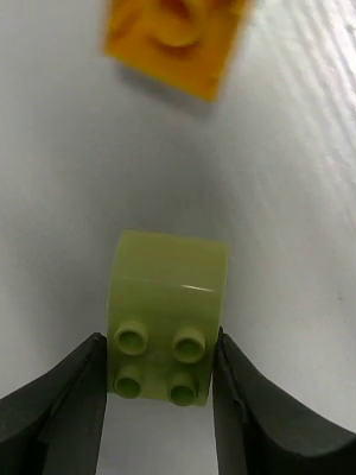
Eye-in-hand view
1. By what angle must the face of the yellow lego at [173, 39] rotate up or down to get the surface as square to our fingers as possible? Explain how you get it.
Normal (right, down, forward): (-0.32, 0.68, -0.66)
Fingers: (0.01, -0.70, 0.72)
Result: Turn it up by 2°
